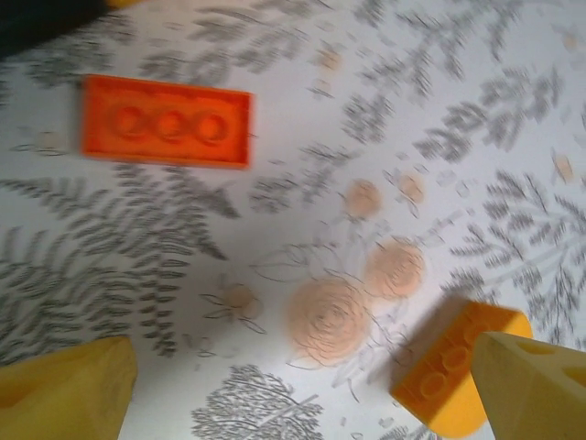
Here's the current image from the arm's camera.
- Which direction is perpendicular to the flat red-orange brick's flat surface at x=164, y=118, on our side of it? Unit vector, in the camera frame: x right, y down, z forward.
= (0.22, 0.04, -0.97)
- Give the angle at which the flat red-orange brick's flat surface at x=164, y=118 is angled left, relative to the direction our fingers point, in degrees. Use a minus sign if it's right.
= -15
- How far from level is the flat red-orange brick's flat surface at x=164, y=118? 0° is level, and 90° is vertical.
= 6 deg.
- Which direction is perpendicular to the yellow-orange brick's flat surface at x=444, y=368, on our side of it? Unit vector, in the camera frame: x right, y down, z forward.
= (-0.65, -0.74, -0.17)
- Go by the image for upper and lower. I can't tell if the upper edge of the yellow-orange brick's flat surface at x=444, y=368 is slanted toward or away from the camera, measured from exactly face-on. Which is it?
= Away from the camera.
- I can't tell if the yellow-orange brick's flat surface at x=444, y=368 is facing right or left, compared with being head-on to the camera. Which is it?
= Left.
